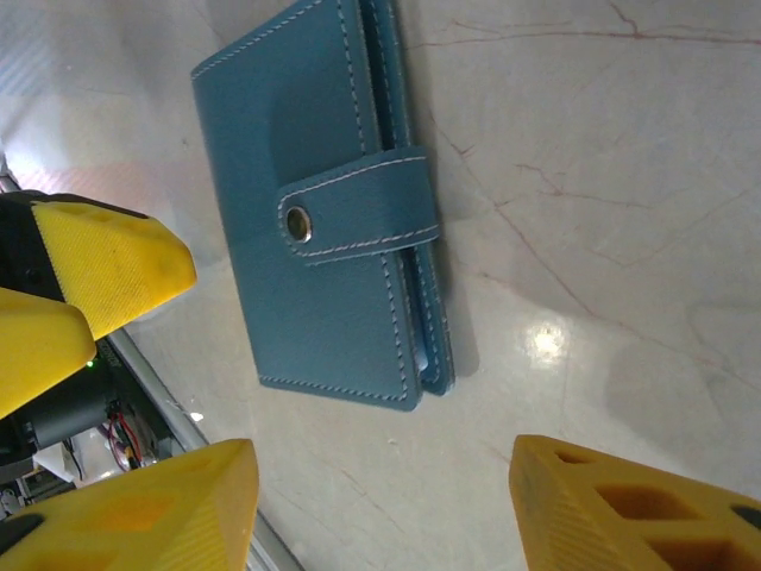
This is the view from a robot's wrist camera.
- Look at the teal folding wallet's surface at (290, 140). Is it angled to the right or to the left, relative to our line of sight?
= To the left
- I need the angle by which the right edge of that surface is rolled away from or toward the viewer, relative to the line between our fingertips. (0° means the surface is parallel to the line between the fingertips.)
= 38 degrees toward the viewer
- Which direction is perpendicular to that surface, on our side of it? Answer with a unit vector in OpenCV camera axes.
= x=-0.62, y=0.23, z=-0.75
